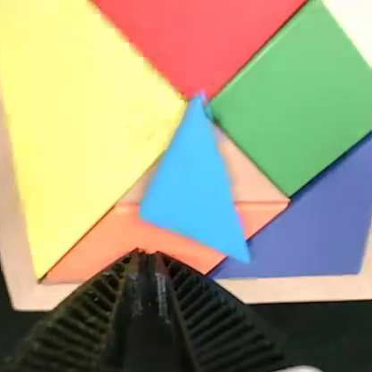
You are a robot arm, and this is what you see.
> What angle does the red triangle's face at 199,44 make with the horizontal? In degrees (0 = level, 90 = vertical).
1°
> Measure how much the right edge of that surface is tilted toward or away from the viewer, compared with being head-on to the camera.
away by 4°
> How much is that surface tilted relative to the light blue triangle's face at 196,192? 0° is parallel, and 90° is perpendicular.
2°
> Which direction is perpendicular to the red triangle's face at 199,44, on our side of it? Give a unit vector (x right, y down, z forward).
x=0.04, y=0.41, z=-0.91
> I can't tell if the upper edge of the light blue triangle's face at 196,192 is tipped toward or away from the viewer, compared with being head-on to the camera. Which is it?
toward
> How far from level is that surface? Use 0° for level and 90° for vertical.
3°
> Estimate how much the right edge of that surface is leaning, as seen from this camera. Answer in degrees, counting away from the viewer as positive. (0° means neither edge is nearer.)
2
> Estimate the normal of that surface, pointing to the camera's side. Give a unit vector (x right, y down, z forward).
x=0.01, y=0.44, z=-0.90
